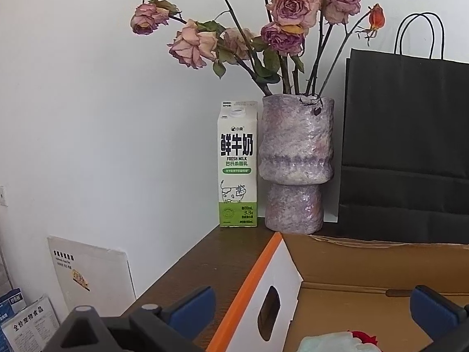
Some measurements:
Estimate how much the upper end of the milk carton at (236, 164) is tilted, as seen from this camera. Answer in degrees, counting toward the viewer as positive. 7
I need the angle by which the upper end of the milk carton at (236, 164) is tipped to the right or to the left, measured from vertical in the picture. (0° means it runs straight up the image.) 2 degrees left.
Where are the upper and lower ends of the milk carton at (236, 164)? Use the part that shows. (235, 101) and (239, 227)
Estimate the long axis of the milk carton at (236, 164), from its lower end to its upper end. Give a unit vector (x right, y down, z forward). x=-0.04, y=-0.99, z=-0.15
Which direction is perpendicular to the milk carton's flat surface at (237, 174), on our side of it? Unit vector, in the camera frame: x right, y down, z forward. x=-0.11, y=0.16, z=-0.98
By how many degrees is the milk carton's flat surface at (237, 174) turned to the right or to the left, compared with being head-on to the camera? 6 degrees left.
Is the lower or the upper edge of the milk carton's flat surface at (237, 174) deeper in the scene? Lower.
